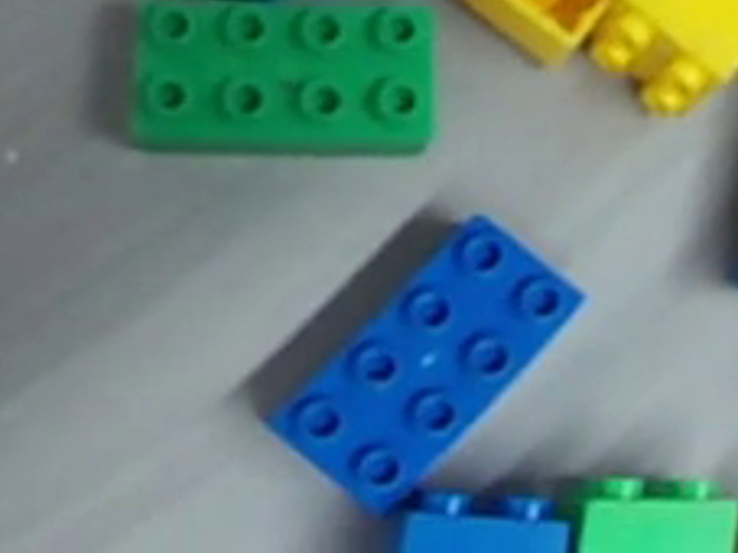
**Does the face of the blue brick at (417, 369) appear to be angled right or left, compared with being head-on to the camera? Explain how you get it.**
Normal (right, down, forward): (0.11, -0.11, -0.99)
Result: Right.

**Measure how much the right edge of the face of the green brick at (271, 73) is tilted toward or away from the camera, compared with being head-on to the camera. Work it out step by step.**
Normal (right, down, forward): (0.10, -0.08, -0.99)
Result: Away from the camera by 2 deg.

